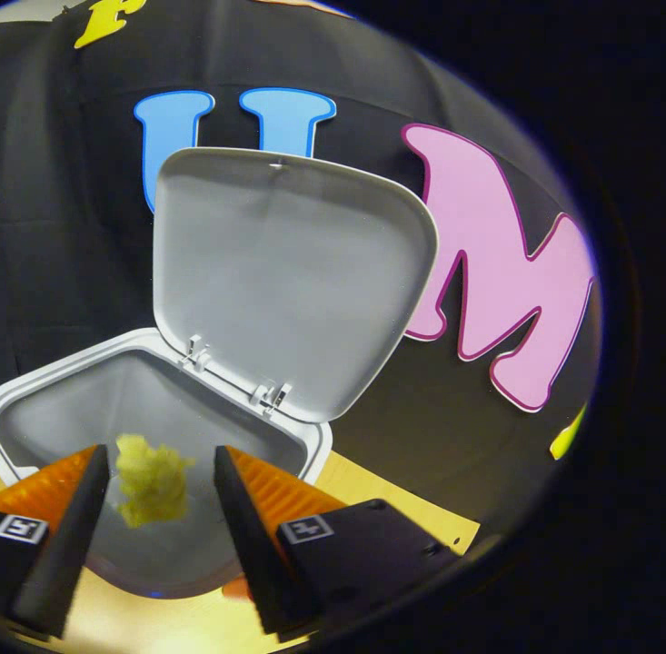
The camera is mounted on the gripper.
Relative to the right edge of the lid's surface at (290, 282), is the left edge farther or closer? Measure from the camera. farther
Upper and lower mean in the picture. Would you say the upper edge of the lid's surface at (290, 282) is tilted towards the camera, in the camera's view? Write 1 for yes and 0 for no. 1
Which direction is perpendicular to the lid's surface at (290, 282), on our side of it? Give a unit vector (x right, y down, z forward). x=-0.25, y=0.36, z=-0.90
